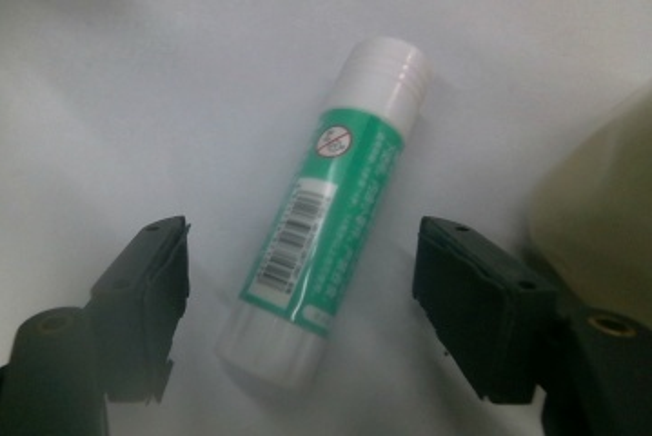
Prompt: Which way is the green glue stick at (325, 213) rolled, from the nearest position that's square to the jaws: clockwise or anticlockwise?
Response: Clockwise.

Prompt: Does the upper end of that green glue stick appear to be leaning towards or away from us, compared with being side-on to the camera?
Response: Away.

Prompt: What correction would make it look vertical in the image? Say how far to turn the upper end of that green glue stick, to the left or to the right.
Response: Turn it left by 22°.

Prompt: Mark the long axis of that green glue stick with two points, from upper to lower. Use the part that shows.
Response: (395, 39) and (258, 378)

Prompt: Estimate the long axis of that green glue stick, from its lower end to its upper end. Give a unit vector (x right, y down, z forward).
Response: (0.36, -0.89, 0.27)

